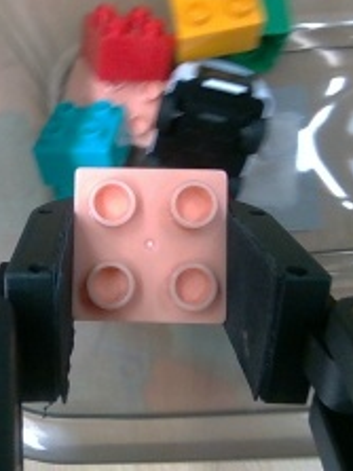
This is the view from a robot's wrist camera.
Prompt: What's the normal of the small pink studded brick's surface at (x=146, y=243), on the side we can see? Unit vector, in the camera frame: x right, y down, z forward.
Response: (0.14, 0.03, -0.99)

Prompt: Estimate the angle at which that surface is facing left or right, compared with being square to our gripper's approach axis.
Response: 2 degrees left

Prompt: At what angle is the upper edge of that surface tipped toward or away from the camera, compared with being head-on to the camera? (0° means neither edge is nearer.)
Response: 3 degrees toward the camera

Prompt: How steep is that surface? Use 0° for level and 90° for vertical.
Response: 2 degrees

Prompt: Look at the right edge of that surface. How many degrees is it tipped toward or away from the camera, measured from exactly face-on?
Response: 4 degrees away from the camera

